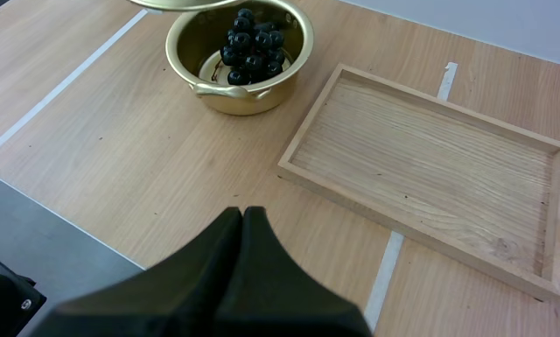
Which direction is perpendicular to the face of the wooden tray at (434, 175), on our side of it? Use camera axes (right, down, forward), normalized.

(-0.04, -0.45, -0.89)

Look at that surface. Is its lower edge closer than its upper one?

yes

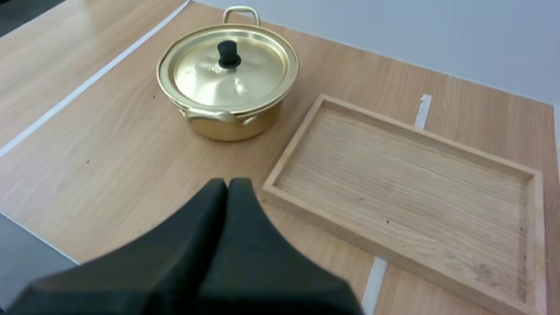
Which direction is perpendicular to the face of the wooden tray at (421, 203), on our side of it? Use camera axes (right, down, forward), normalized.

(0.01, -0.51, -0.86)

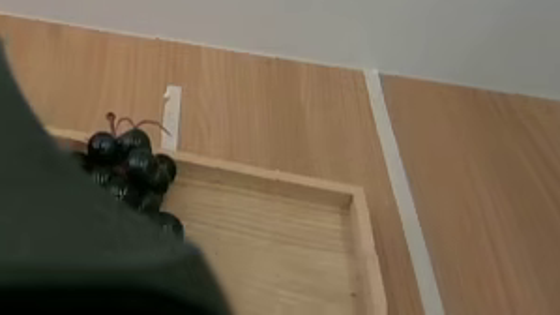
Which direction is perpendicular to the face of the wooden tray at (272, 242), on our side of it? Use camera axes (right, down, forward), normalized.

(0.19, -0.67, -0.72)

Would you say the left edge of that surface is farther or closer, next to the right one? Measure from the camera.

closer

